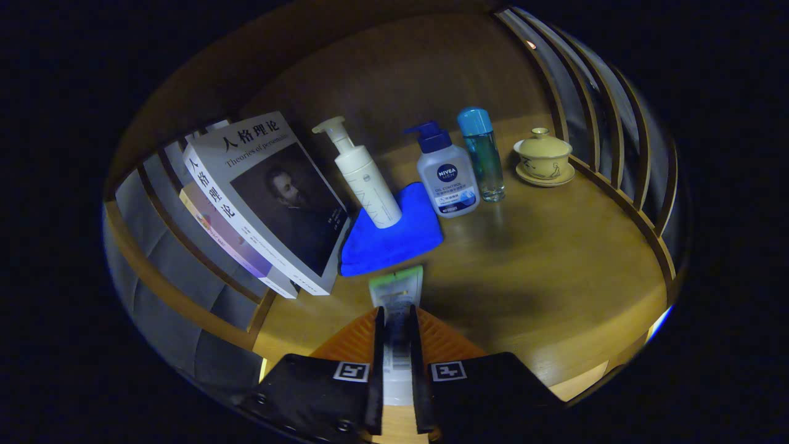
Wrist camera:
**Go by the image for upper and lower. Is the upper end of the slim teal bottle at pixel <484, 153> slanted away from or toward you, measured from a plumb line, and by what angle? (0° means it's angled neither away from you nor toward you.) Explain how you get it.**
Ends: upper <467, 107>; lower <495, 201>
Axis, lower to upper (right, down, forward): [-0.43, -0.71, -0.55]
Up: [-0.42, -0.71, -0.57]
Result: Away by 1 degree.

